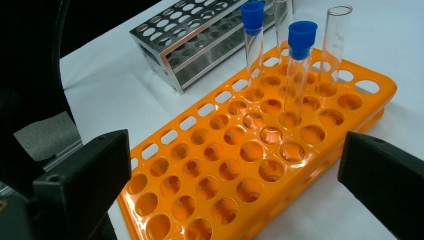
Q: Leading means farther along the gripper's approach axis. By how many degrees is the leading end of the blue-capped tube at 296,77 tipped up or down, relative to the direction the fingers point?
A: Down by 58°
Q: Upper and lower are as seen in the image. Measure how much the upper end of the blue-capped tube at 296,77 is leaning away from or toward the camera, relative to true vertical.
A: Away from the camera by 3°
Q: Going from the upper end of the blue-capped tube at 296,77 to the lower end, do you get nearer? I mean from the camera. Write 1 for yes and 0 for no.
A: 0
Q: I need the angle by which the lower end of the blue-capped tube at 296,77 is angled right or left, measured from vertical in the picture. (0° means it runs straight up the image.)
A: Left by 8°
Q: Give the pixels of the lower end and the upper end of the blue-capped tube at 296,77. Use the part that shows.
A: 289,127 and 304,21
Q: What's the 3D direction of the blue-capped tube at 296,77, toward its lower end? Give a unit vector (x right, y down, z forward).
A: (0.18, 0.63, 0.75)
